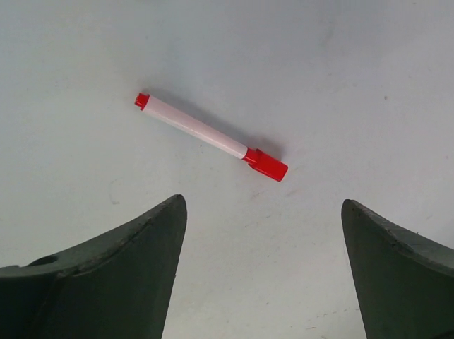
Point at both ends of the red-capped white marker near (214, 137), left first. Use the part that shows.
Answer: (136, 97) and (285, 174)
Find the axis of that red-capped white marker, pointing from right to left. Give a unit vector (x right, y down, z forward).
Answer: (-0.83, -0.39, -0.39)
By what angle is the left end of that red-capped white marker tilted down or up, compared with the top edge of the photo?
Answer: 27 deg up.
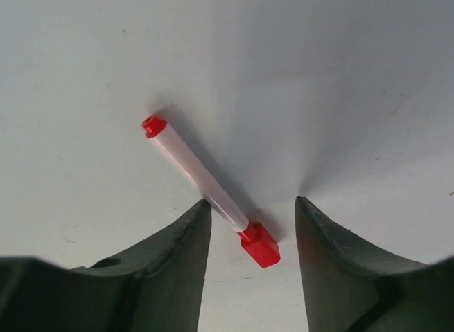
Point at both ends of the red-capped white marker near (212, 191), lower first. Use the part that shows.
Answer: (276, 263) and (147, 118)
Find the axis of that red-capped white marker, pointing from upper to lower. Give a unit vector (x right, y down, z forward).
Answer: (0.56, 0.70, 0.44)
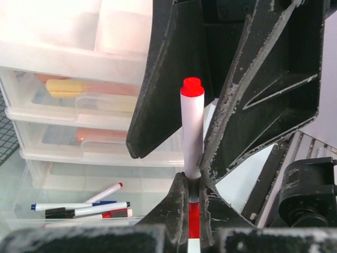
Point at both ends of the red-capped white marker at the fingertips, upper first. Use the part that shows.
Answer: (193, 77) and (192, 186)
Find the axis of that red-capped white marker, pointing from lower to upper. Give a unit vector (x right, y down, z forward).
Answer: (-0.04, -0.87, -0.49)
